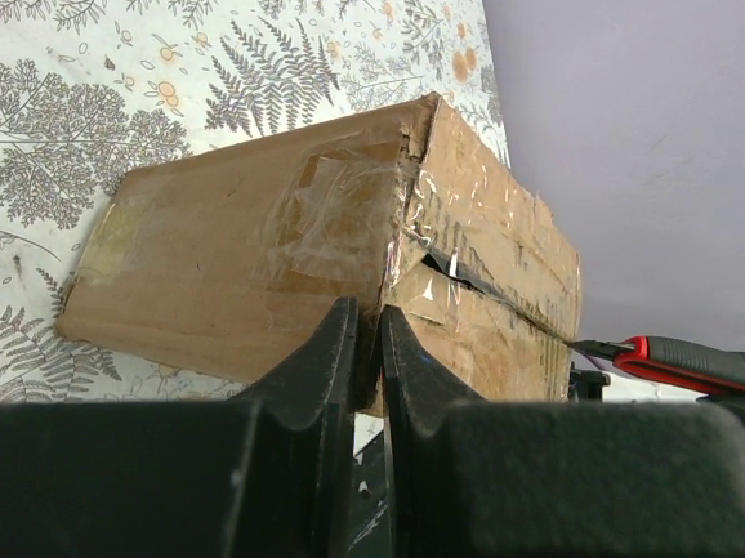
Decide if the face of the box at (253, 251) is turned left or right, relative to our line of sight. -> left
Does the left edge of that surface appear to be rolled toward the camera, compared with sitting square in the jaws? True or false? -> false
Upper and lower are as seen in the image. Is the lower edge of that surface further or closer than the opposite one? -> closer
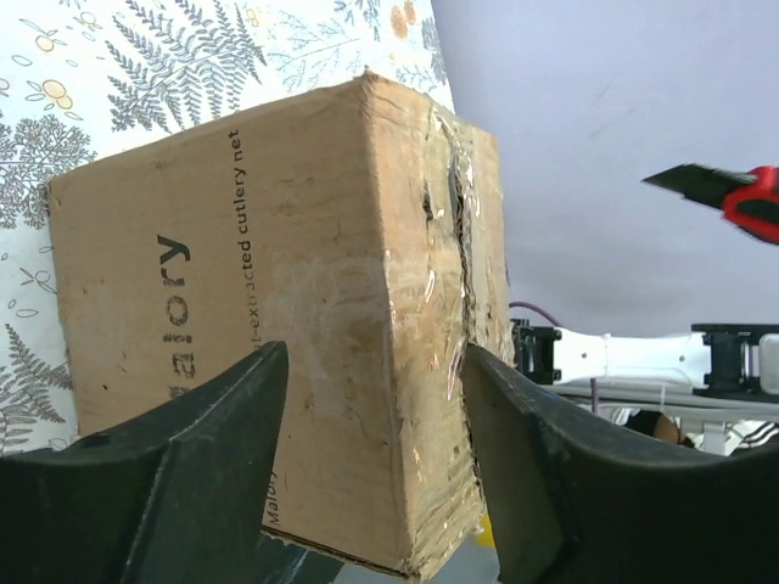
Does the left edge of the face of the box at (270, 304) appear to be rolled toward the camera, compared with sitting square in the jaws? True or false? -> false
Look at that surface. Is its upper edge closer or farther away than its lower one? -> closer
